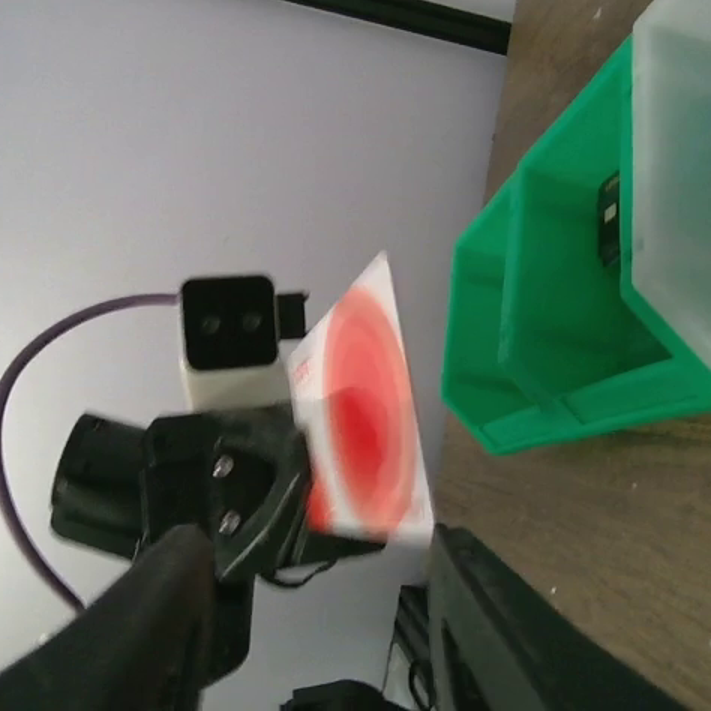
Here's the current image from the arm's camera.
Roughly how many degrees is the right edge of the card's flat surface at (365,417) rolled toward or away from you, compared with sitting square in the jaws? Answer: toward by 72°
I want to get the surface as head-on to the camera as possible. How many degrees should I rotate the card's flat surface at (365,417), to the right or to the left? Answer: turn it right by 69°
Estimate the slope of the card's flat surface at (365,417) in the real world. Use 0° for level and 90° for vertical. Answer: 18°
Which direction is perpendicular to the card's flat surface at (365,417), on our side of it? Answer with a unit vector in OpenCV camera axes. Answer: x=-0.93, y=0.05, z=-0.35
